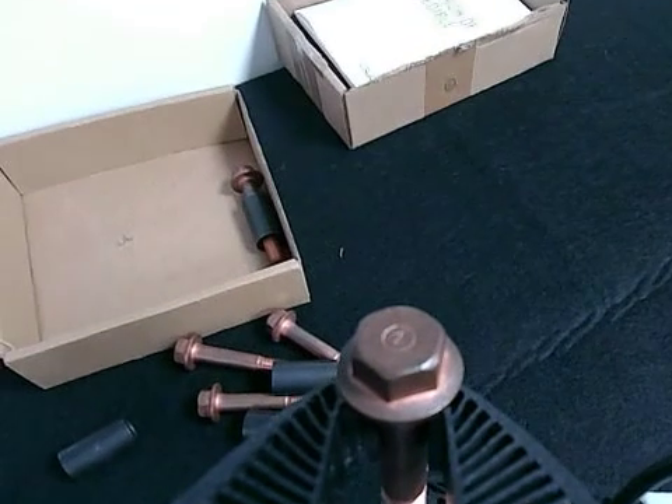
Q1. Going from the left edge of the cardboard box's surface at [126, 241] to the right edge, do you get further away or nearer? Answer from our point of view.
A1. nearer

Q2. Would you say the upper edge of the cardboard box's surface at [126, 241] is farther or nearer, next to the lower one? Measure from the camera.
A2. farther

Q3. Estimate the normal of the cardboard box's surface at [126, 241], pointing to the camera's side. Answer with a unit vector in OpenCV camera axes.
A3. [-0.12, -0.55, -0.83]

